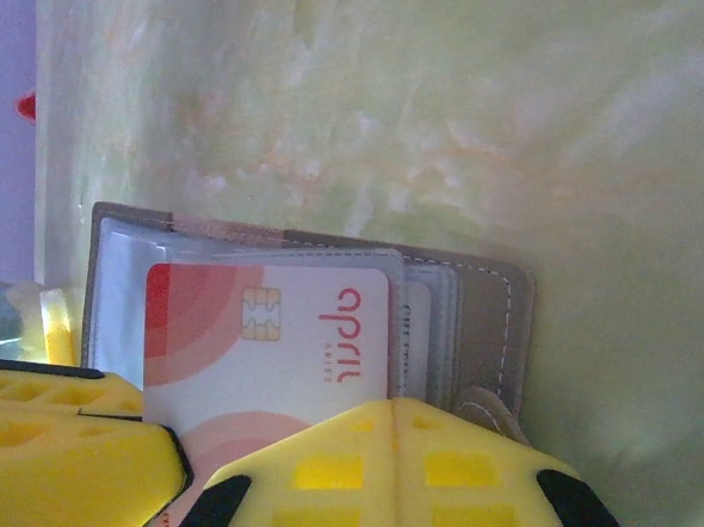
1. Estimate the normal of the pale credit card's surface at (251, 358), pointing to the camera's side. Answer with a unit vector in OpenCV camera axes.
x=-0.26, y=0.10, z=-0.96
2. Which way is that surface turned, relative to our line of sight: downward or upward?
Downward.
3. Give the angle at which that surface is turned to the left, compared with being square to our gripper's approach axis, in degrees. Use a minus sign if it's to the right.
11
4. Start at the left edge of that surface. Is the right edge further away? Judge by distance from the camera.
No.
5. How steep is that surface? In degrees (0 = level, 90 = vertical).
34 degrees.
